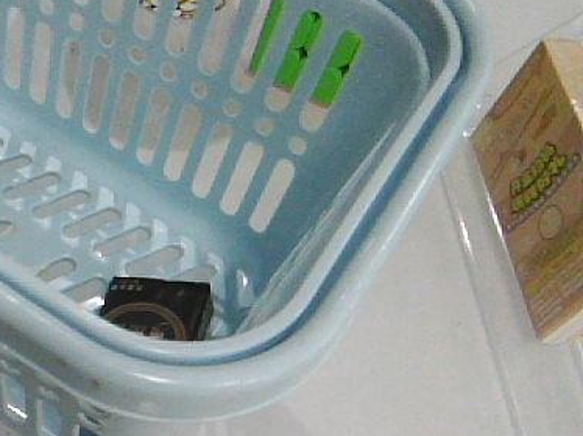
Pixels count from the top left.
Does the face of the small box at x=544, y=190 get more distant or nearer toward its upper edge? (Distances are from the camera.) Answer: More distant.
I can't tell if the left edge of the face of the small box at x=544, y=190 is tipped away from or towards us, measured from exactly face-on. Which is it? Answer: Away from us.
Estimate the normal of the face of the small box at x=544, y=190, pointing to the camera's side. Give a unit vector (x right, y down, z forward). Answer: (-0.93, -0.08, -0.36)
